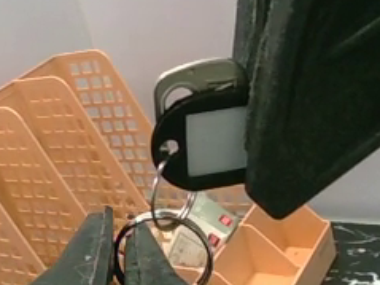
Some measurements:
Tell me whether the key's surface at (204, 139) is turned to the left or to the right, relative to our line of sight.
Right
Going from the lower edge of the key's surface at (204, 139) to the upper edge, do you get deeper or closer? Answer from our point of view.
Closer
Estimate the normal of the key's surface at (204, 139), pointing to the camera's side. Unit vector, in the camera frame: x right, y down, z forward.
[0.17, 0.43, -0.89]
